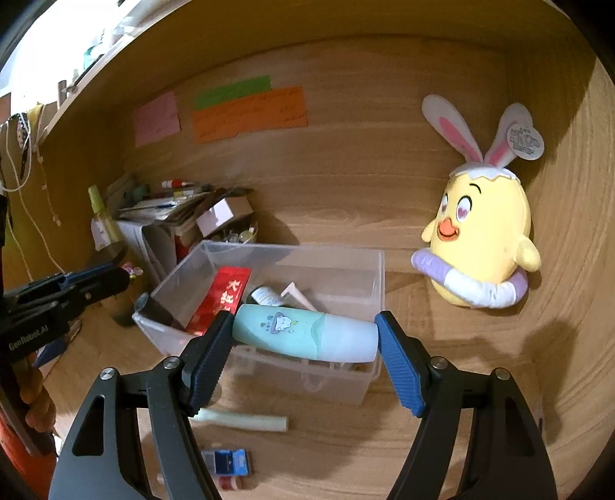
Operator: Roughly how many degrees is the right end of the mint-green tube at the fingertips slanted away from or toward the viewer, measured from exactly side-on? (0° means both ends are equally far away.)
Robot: 7° toward
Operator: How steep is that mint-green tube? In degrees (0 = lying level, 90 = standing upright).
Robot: 8°
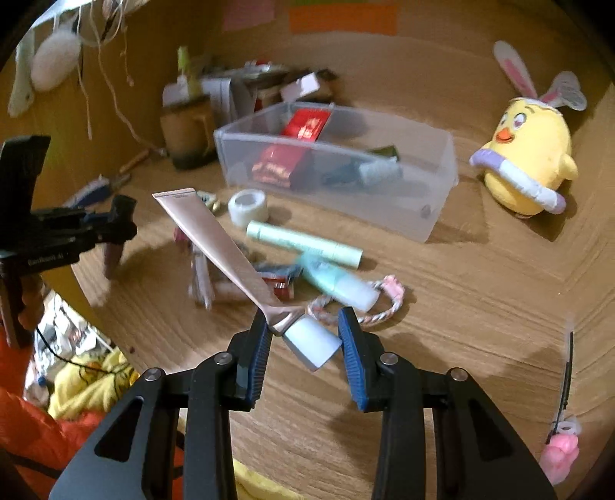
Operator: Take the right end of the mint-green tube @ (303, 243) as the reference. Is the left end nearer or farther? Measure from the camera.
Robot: farther
